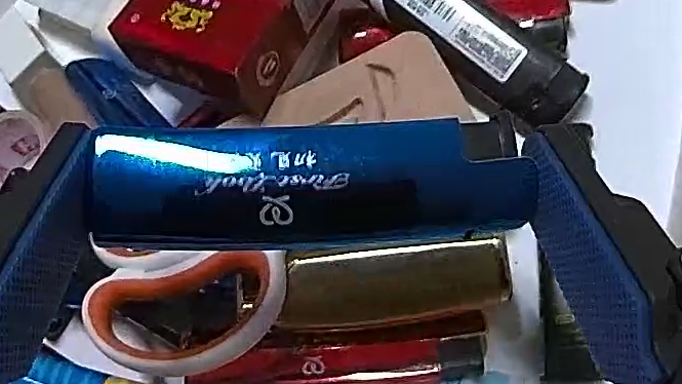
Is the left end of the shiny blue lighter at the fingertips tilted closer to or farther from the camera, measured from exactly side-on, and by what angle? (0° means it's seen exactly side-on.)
1 degree closer.
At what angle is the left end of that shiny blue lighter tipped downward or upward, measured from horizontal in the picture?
3 degrees down.
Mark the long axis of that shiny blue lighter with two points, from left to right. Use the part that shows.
(84, 189) and (539, 168)
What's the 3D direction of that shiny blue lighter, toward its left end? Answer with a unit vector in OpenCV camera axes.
[-1.00, 0.06, -0.06]
